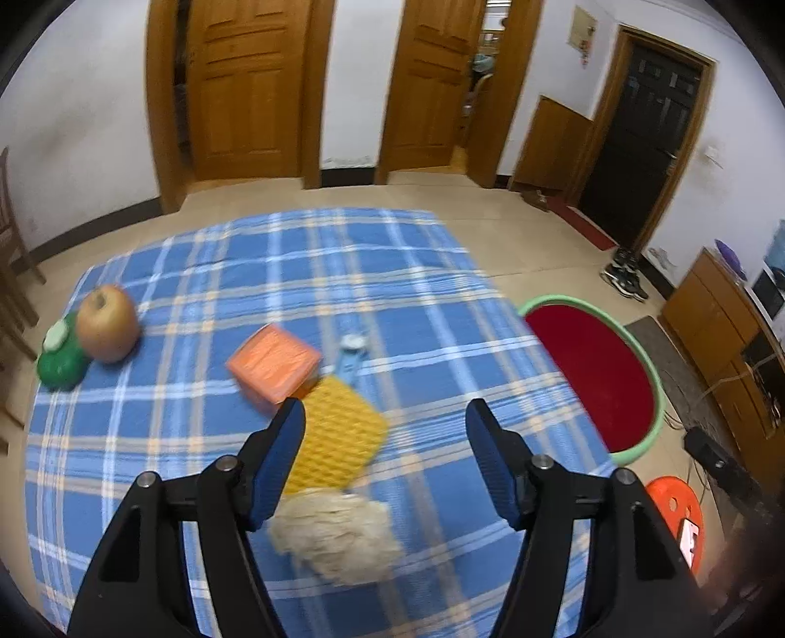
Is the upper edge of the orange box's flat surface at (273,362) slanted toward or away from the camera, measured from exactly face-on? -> Away from the camera.
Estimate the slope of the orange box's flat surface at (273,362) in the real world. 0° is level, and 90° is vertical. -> 1°.
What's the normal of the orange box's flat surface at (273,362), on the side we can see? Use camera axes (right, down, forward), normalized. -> (0.16, -0.66, -0.73)
